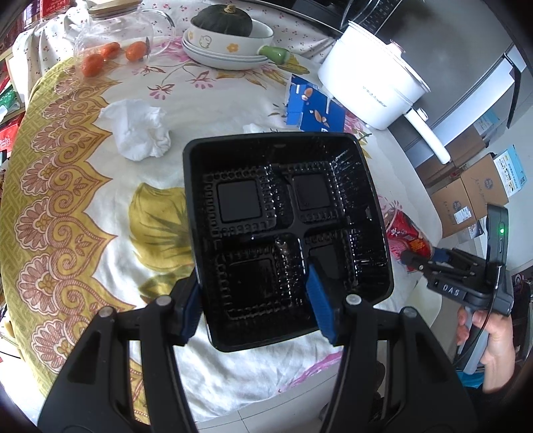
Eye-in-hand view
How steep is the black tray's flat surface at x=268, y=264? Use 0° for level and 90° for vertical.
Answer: 16°.
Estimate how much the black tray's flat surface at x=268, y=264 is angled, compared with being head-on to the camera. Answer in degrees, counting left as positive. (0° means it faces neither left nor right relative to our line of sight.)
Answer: -14
